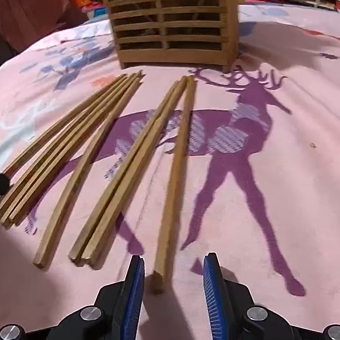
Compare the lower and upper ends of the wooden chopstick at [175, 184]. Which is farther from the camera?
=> Upper.
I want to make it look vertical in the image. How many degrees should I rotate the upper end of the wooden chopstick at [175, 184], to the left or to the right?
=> Turn it 9° left.
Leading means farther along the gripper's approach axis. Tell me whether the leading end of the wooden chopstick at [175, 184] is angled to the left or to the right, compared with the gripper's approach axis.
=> Right.
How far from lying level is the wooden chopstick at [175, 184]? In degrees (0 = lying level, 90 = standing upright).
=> 0°.
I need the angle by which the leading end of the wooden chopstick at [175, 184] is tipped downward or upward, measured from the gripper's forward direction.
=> 37° up.
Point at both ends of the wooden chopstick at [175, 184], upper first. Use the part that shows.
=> [192, 76] and [158, 293]
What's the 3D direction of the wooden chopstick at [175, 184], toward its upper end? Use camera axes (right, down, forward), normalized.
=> x=0.13, y=-0.72, z=0.69
